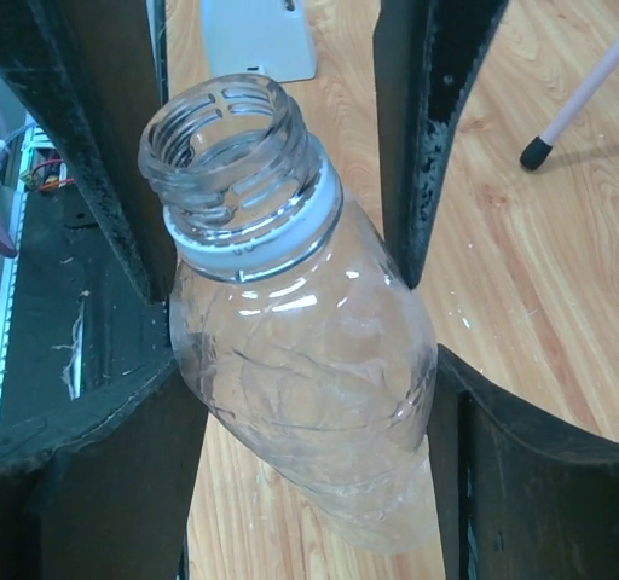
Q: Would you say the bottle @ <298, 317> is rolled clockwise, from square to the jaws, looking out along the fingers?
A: No.
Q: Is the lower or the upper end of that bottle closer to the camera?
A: The upper end.
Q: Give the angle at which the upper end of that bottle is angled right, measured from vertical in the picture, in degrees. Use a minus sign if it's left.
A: -23
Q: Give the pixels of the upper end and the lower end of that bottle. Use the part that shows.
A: <200, 84> and <398, 555>
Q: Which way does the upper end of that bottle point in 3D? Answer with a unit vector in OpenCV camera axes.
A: [-0.30, -0.77, -0.57]
